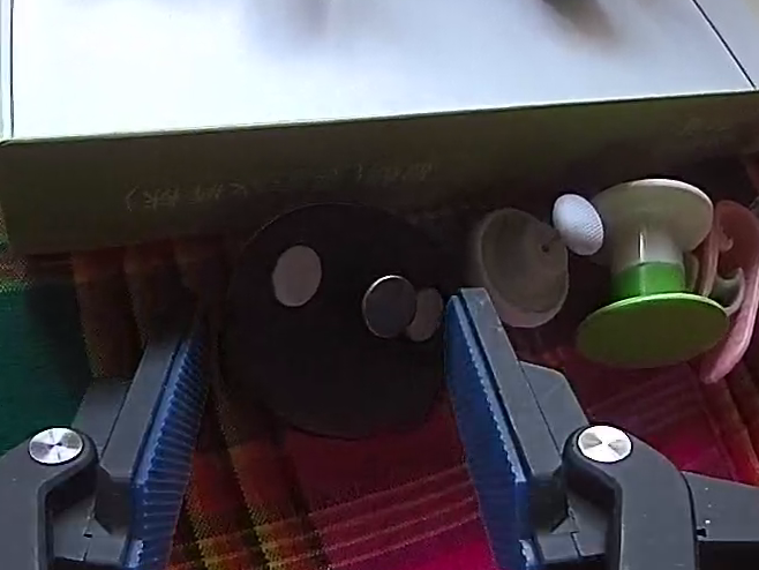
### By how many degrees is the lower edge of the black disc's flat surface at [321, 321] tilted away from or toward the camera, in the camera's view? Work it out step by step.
Normal (right, down, forward): [0.39, 0.00, -0.92]
Result: 3° away.

